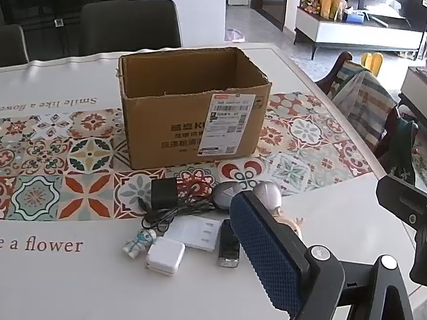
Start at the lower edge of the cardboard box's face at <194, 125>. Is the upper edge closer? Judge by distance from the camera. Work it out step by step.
Normal (right, down, forward): [0.26, 0.73, -0.64]
Result: Yes
